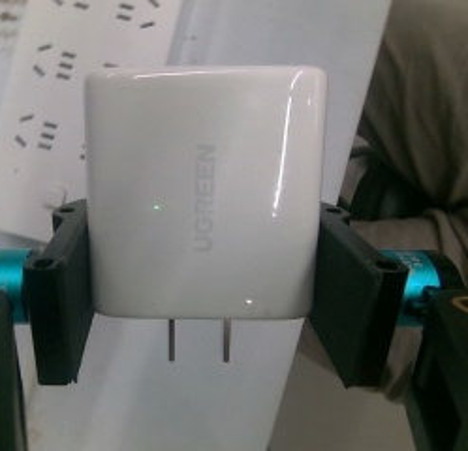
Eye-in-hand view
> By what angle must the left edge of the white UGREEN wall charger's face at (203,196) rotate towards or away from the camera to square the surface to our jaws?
turn it towards the camera by 1°
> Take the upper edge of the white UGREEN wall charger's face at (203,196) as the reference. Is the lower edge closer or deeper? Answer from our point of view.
deeper
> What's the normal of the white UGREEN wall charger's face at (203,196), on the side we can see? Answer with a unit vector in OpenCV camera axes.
[0.16, 0.21, -0.96]
